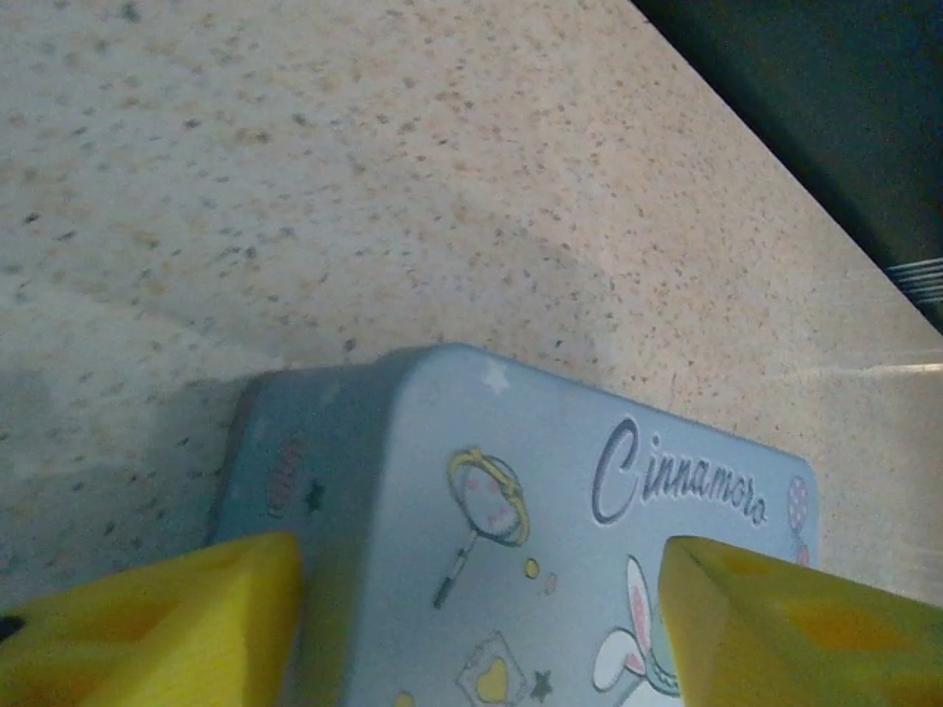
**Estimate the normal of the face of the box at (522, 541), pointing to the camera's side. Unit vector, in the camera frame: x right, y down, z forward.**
(0.63, -0.09, -0.77)

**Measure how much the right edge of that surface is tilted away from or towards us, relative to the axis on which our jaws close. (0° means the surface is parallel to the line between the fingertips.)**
41 degrees away from us

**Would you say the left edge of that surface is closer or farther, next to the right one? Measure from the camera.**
closer

